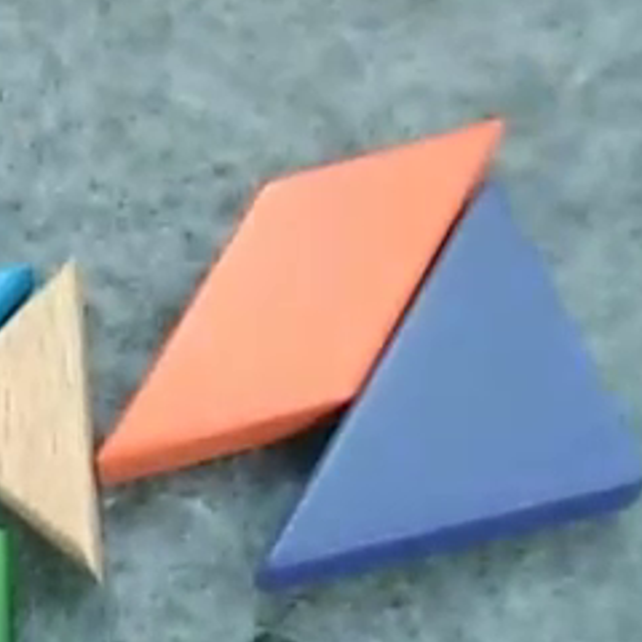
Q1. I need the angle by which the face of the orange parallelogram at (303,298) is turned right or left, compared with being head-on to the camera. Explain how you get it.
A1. Normal (right, down, forward): x=0.10, y=-0.47, z=-0.88
Result: Right by 6 deg

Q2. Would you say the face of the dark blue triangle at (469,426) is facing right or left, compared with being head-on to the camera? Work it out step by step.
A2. Normal (right, down, forward): x=0.08, y=-0.49, z=-0.87
Result: Right

